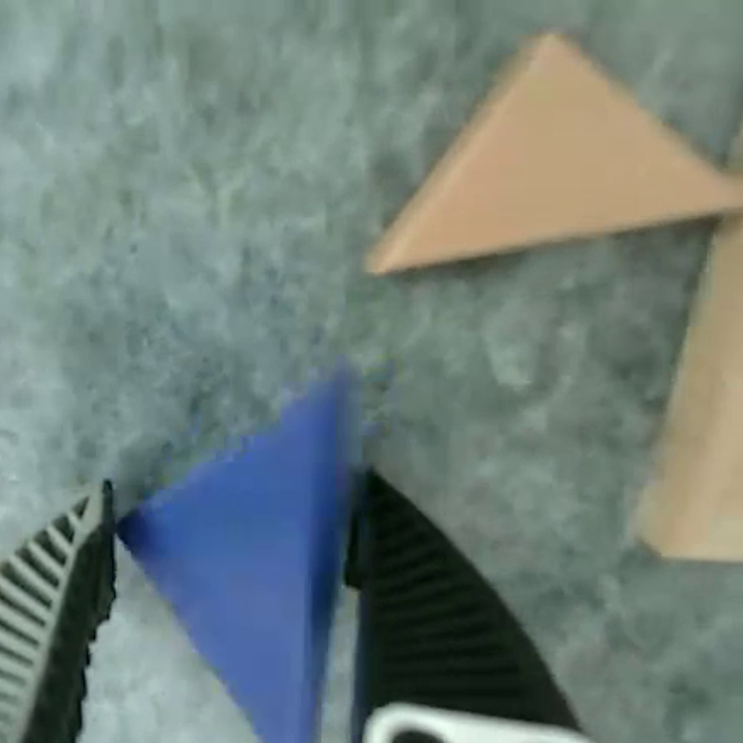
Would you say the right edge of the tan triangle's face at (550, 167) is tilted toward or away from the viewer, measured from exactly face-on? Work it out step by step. Normal (right, down, forward): x=0.24, y=0.34, z=-0.91
Result: away from the viewer
